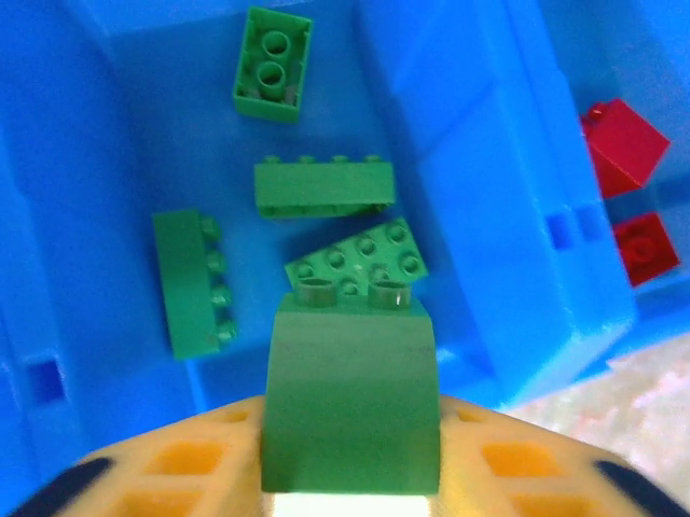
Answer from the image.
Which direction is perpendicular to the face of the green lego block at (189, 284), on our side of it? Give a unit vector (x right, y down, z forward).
(0.13, -0.11, -0.98)
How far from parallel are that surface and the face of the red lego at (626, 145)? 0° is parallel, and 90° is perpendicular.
2 degrees
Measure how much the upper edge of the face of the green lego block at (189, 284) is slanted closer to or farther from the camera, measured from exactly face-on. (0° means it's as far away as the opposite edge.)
3 degrees farther from the camera
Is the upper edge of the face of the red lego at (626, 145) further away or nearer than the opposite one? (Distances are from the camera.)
further away
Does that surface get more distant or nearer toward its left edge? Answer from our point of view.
nearer
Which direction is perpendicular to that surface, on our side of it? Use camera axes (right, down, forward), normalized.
(0.14, -0.08, -0.99)
